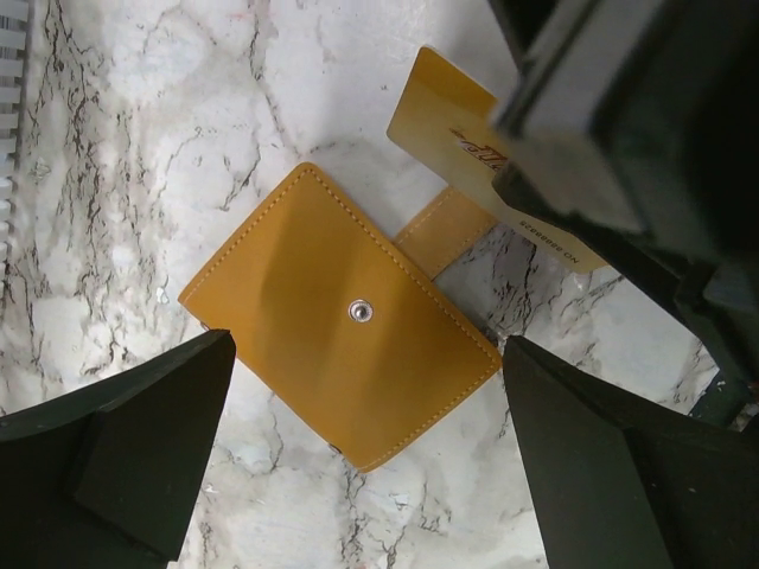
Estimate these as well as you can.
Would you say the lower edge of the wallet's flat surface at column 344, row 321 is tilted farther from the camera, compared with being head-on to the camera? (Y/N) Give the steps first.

Normal (right, down, forward): (-0.11, 0.29, -0.95)
Result: Y

